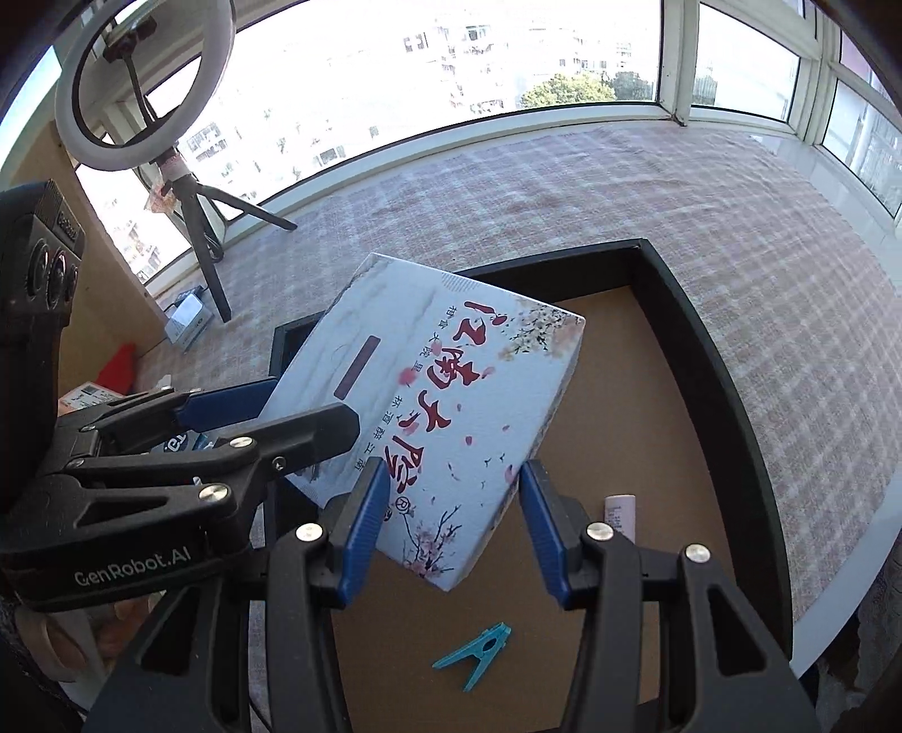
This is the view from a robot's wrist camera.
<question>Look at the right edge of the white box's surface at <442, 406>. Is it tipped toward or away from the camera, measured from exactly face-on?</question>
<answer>Toward</answer>
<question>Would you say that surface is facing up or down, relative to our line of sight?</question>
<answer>Up</answer>
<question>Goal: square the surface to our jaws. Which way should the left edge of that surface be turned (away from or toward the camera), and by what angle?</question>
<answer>Turn it toward the camera by 13 degrees</answer>
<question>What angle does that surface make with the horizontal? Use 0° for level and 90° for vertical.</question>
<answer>6 degrees</answer>
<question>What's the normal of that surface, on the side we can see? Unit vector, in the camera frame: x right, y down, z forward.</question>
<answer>[-0.23, -0.40, -0.89]</answer>
